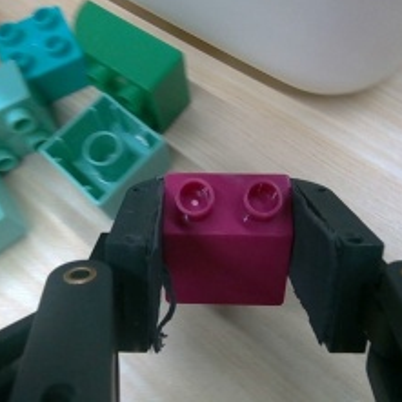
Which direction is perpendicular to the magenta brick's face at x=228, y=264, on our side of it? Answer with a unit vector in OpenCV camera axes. [-0.03, 0.54, -0.84]
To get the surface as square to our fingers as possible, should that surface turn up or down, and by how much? turn it 12° up
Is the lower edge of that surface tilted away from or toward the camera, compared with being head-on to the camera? away
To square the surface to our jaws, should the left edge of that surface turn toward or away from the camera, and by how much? turn it 3° toward the camera
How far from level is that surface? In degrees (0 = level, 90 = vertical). 52°
